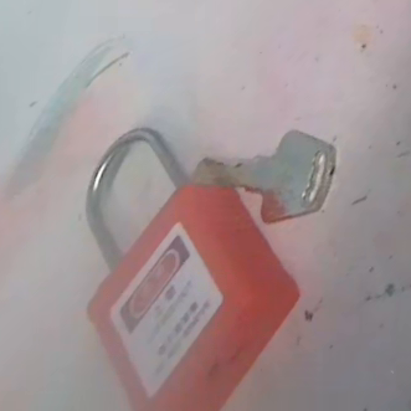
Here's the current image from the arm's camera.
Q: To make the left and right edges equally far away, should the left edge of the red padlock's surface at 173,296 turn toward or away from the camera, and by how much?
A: turn it 47° toward the camera
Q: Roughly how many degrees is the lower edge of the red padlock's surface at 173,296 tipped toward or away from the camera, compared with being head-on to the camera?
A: 8° toward the camera
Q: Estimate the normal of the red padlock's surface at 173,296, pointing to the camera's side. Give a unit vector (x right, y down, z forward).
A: [-0.71, -0.15, -0.68]
